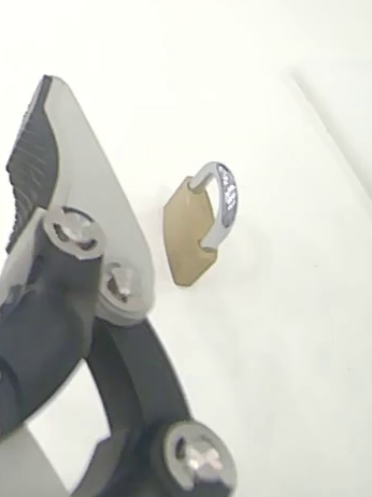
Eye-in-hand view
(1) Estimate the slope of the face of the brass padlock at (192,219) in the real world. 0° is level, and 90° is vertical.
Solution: 85 deg
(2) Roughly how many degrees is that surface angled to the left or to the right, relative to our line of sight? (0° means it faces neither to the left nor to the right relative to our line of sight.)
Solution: 64 deg to the left
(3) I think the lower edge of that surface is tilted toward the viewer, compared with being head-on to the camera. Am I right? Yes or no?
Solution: Yes
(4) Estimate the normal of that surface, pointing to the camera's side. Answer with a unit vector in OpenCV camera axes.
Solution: (-0.90, -0.08, -0.43)
